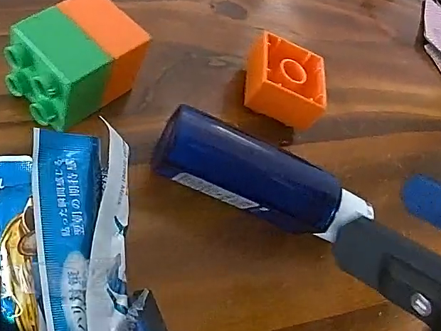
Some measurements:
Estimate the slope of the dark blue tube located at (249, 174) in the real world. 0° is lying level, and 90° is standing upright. 1 deg
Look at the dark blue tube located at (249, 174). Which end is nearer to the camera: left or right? Left
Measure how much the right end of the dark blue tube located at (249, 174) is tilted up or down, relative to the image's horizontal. Down by 26 deg
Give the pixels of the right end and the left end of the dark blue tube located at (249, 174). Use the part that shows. (335, 217) and (161, 133)
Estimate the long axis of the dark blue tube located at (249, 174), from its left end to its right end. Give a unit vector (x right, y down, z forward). (0.88, 0.39, 0.25)
